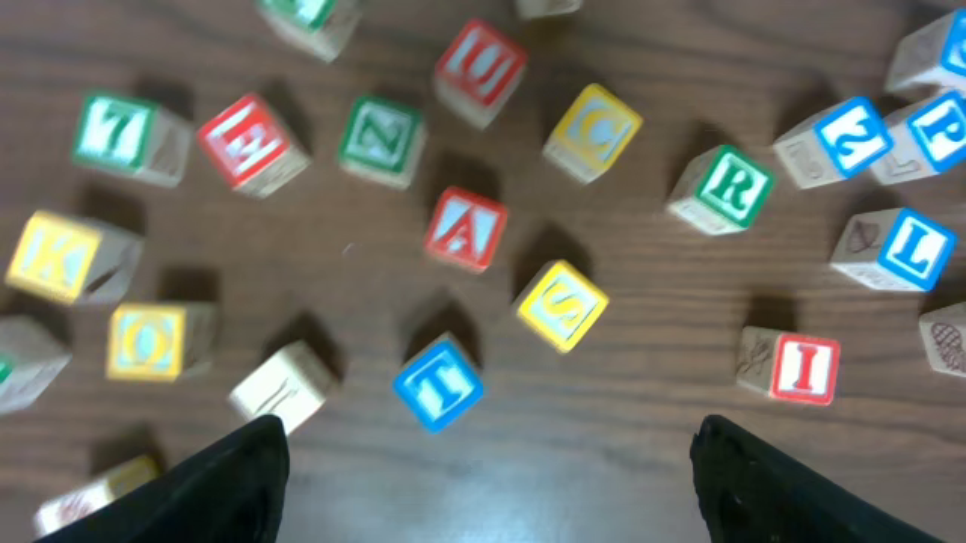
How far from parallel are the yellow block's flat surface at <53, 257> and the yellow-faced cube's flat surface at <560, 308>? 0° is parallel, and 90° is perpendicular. 1 deg
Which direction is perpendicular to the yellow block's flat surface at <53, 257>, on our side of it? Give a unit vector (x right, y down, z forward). [0.04, 0.01, -1.00]
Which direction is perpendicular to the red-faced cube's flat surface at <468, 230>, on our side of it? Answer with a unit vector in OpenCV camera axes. [0.02, -0.01, -1.00]
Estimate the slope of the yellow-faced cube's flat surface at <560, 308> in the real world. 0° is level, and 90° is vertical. 2 deg
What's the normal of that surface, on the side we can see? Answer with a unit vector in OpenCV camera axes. [0.02, 0.02, -1.00]
